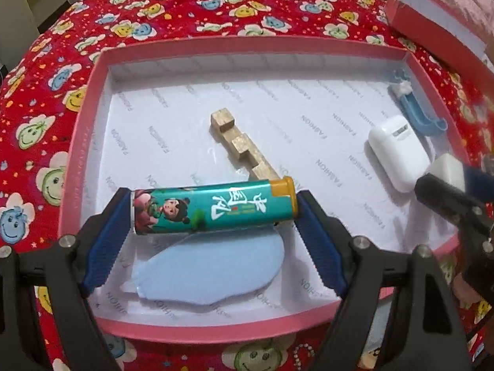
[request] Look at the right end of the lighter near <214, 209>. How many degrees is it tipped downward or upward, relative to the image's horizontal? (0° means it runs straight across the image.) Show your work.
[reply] Ends: right <296, 197>; left <131, 213>
Result: 6° up
